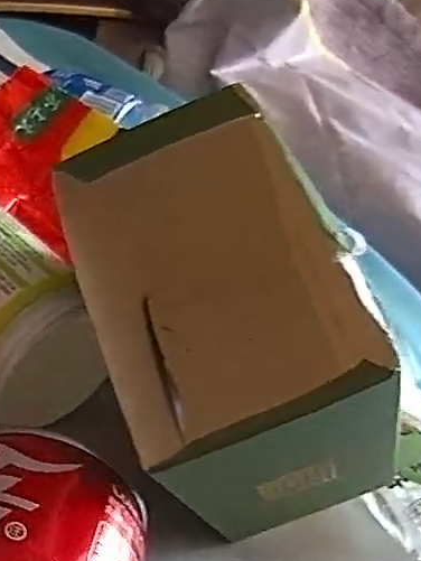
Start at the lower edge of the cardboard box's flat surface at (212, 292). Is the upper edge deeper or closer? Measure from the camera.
Deeper
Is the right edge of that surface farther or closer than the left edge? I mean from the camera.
Closer
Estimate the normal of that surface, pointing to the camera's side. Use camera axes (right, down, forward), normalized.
x=-0.29, y=-0.39, z=-0.87
